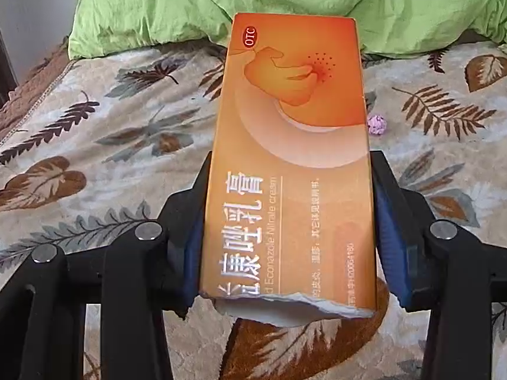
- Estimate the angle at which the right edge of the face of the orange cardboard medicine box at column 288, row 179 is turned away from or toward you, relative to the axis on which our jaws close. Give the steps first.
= Normal (right, down, forward): x=0.01, y=-0.31, z=-0.95
Line between the fingertips: x=0.99, y=0.02, z=-0.10
Result: Away by 5°
